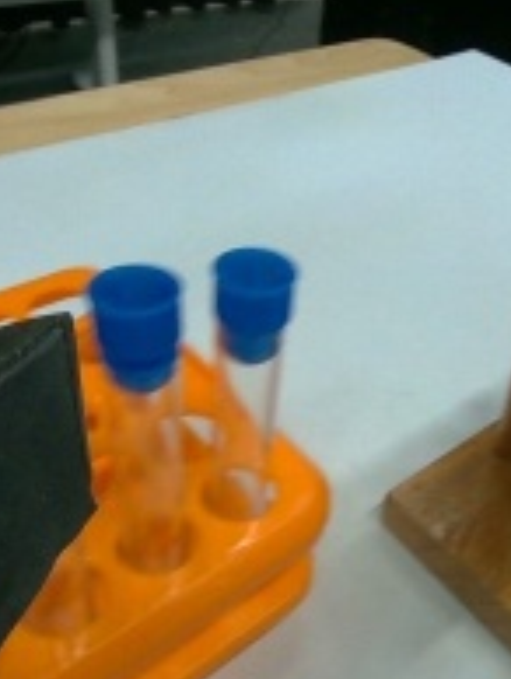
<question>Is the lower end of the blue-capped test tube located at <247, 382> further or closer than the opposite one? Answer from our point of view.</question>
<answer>further</answer>
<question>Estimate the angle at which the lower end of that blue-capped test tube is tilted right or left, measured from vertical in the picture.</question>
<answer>left by 5 degrees</answer>
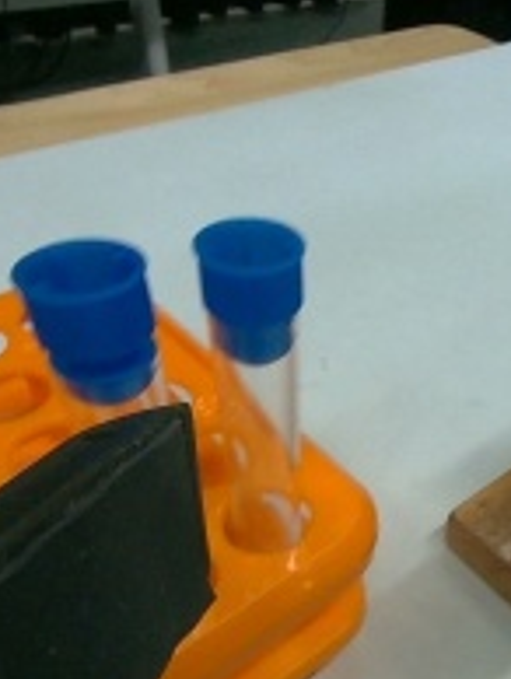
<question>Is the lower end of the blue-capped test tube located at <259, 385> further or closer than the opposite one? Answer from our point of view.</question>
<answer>further</answer>
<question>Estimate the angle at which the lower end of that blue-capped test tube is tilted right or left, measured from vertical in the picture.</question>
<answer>right by 4 degrees</answer>
